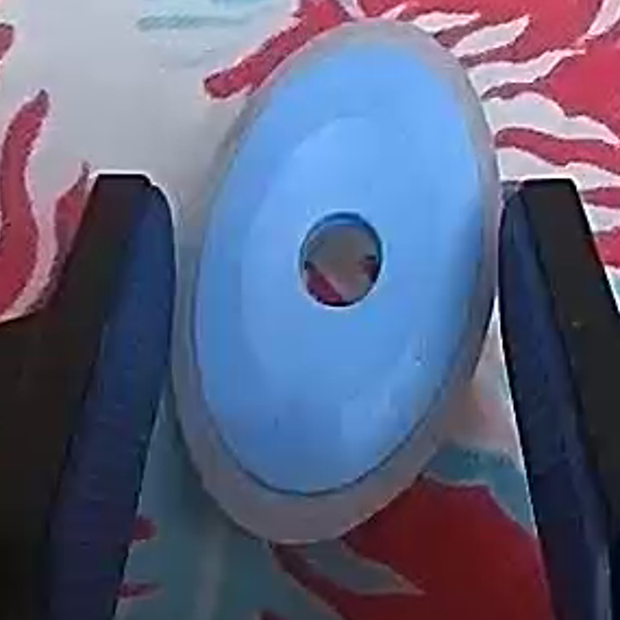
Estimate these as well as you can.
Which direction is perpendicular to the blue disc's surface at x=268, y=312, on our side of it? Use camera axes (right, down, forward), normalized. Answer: (-0.01, -0.23, -0.97)
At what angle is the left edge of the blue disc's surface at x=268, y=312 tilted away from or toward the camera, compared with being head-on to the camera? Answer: 3° away.
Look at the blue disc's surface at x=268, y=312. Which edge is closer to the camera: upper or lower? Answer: Lower.
